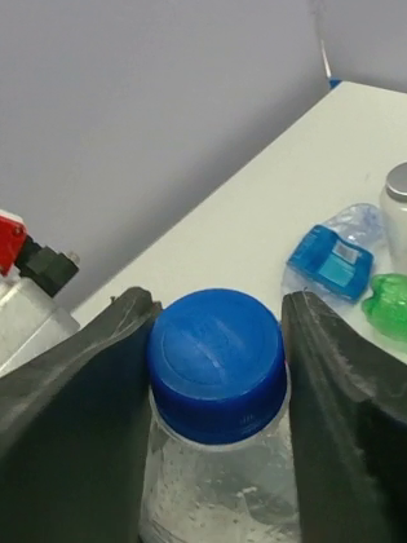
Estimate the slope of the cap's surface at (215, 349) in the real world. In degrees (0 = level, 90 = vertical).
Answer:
15°.
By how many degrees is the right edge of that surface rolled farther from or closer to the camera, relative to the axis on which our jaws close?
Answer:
5° closer to the camera.
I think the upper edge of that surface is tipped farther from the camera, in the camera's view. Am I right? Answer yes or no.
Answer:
Yes.
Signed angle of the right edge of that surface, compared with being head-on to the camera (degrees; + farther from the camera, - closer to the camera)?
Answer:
-7
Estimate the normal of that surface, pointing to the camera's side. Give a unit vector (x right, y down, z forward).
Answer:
[-0.12, -0.61, -0.78]
